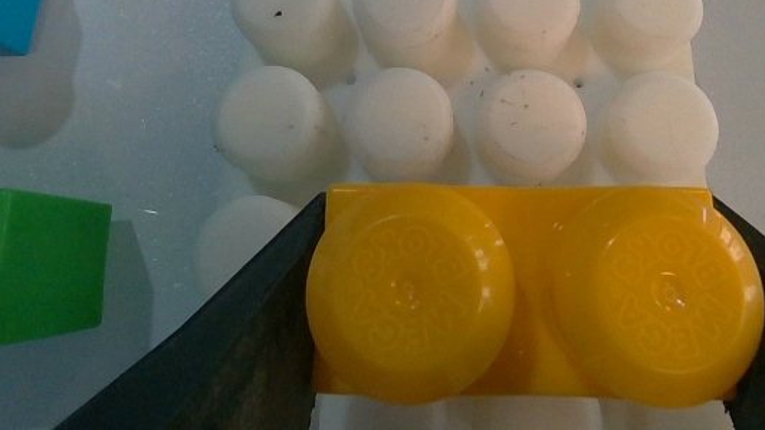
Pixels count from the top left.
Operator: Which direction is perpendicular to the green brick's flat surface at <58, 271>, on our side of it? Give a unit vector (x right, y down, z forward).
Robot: (0.99, -0.05, -0.09)
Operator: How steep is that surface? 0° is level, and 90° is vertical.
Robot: 87°
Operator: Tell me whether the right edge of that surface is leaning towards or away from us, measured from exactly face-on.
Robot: away from us
